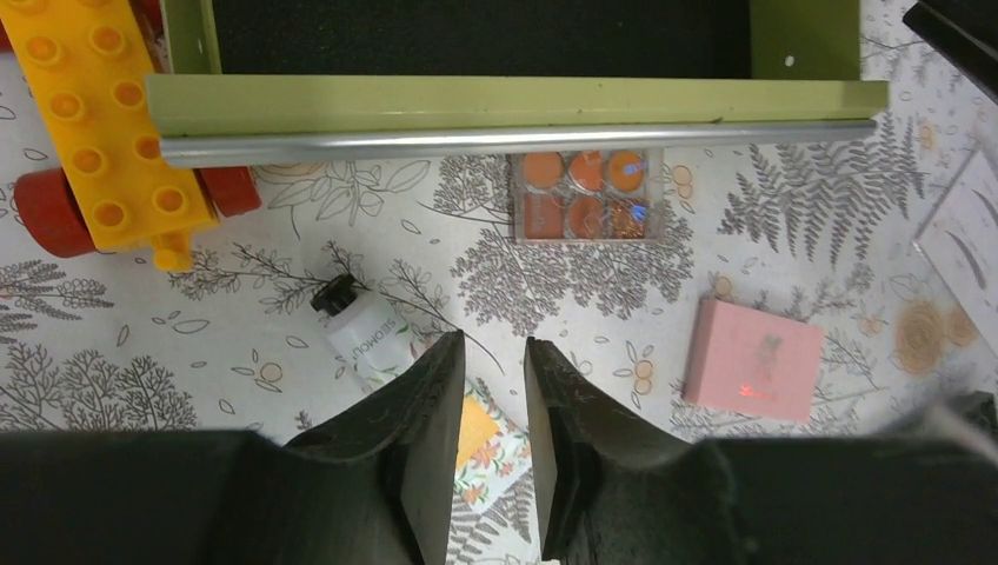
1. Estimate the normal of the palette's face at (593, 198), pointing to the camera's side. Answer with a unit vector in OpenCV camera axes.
(0.30, 0.02, -0.95)
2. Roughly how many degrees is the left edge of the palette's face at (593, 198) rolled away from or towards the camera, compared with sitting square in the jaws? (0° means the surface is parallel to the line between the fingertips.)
18 degrees towards the camera
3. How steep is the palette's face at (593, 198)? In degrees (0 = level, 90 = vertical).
1 degree
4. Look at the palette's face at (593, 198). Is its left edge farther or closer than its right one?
Closer
